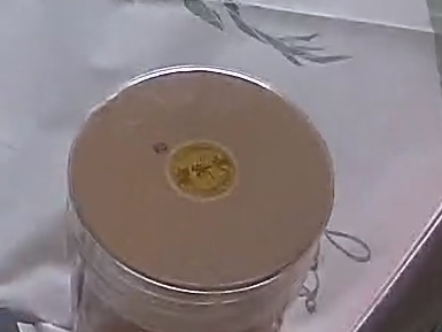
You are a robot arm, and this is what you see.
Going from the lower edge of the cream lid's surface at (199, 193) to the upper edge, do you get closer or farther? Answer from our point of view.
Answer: Farther
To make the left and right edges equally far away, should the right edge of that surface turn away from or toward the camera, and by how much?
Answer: Turn it 5° toward the camera
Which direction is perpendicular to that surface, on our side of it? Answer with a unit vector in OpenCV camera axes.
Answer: (0.09, -0.55, -0.83)
